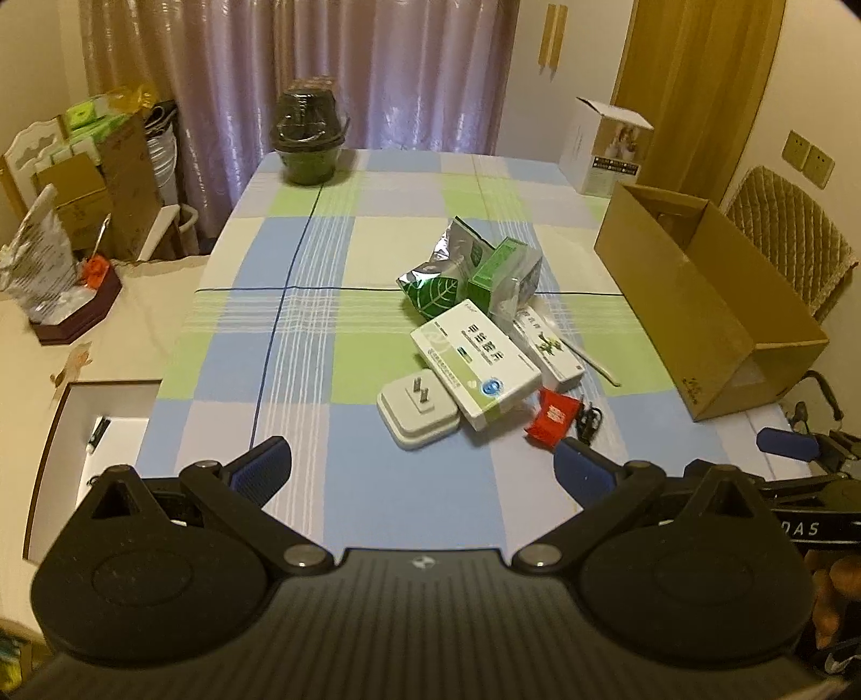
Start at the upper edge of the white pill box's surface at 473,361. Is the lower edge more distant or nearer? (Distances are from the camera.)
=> nearer
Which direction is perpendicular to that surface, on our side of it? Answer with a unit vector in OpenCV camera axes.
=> (-0.25, -0.61, -0.75)
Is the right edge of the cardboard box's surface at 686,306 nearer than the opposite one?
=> yep
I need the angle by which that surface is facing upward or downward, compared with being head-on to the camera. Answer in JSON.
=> {"direction": "down", "degrees": 2}
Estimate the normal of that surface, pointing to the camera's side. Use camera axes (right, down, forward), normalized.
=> (-0.99, 0.06, -0.13)
